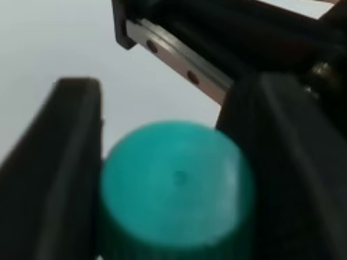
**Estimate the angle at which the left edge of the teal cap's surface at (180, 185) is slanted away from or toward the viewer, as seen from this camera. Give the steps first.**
Normal (right, down, forward): (0.07, -0.67, -0.74)
Result: toward the viewer by 6 degrees

